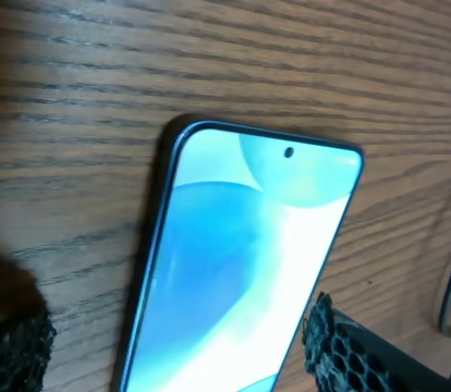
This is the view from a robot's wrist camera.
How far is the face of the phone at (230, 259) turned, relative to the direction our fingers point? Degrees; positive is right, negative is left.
27
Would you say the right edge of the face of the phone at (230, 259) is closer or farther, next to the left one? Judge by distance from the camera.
Farther.
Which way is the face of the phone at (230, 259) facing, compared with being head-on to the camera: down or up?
Down.
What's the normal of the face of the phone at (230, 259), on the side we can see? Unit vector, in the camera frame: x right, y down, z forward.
(0.54, 0.39, -0.75)
